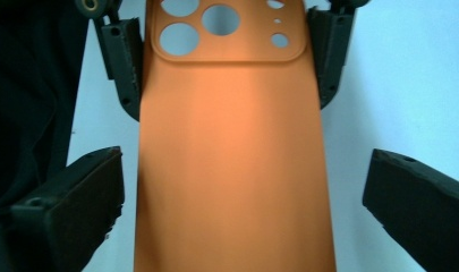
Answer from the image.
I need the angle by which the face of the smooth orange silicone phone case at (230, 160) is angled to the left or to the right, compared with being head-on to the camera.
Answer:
5° to the right
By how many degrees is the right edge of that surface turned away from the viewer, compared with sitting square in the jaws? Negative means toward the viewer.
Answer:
2
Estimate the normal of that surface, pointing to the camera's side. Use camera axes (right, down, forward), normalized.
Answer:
x=0.08, y=-0.23, z=-0.97
